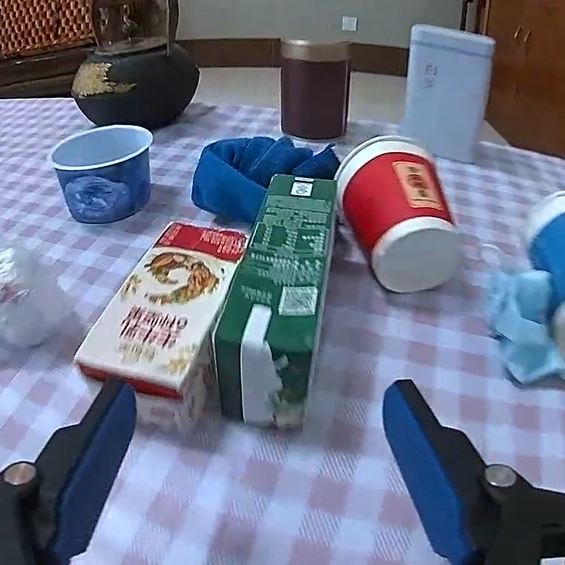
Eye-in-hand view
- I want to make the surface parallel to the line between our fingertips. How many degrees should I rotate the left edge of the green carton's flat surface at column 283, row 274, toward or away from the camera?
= turn it 1° toward the camera
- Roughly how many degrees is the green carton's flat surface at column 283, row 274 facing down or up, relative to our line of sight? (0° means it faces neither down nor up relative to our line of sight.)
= 50° up
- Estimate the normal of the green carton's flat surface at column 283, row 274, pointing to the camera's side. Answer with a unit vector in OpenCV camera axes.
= x=0.02, y=-0.75, z=-0.66
